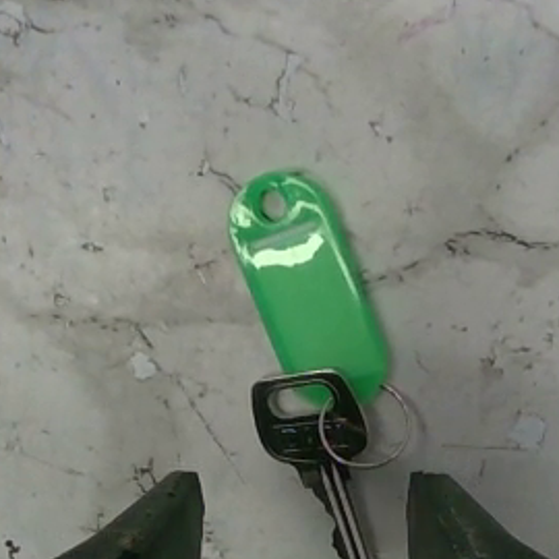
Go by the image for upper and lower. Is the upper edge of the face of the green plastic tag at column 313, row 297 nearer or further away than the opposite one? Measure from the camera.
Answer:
Nearer.
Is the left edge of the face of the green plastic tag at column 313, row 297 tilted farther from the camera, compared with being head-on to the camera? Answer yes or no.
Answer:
Yes.
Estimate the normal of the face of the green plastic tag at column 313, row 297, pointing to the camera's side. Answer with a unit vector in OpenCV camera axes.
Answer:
[-0.35, 0.20, -0.92]
